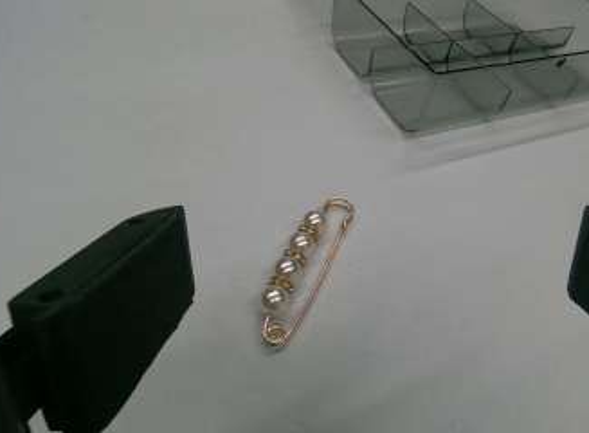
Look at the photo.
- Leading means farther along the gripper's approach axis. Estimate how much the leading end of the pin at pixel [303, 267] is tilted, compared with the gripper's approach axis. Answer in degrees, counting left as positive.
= -21
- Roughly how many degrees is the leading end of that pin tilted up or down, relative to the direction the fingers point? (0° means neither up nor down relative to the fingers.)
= 32 degrees up
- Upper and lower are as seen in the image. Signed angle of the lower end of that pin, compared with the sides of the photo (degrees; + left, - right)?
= 26
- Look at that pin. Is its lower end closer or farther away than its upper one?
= Closer
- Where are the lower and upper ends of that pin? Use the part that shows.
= [266, 343] and [339, 195]
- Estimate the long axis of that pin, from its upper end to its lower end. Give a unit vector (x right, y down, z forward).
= x=-0.40, y=0.72, z=-0.56
